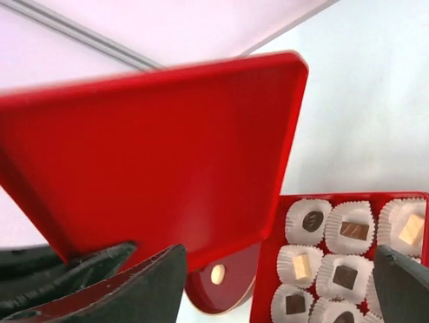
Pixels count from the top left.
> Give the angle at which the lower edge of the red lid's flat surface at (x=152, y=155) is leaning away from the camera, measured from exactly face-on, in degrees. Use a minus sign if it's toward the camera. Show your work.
Normal (right, down, forward): [0.34, 0.68, -0.65]
Result: 43
